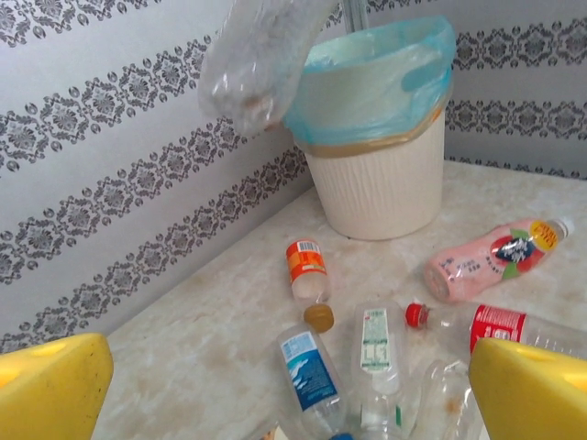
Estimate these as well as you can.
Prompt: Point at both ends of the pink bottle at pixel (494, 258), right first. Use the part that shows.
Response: (569, 221) and (430, 290)

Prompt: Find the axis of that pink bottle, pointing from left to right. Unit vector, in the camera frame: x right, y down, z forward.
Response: x=0.90, y=-0.41, z=0.11

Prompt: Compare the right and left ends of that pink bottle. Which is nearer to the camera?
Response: The left end.

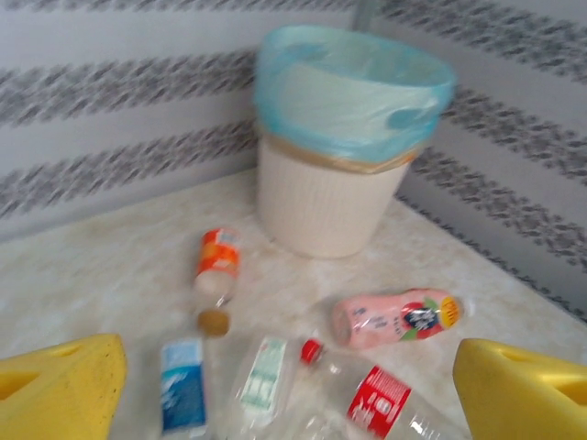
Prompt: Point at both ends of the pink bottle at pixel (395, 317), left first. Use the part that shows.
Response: (333, 329) and (462, 304)

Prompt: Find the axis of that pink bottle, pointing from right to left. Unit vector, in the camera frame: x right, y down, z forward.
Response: x=-0.95, y=0.09, z=-0.31

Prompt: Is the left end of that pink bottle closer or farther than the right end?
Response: Closer.

